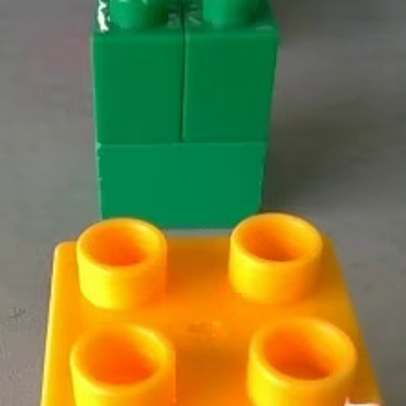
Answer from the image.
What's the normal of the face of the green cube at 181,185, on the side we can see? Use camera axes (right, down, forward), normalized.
[0.09, 0.48, -0.87]
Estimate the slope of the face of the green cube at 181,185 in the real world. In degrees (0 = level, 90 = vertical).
85°
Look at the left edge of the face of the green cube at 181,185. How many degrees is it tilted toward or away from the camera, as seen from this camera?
4° toward
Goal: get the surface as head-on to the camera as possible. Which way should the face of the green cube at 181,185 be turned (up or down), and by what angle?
turn it 27° up
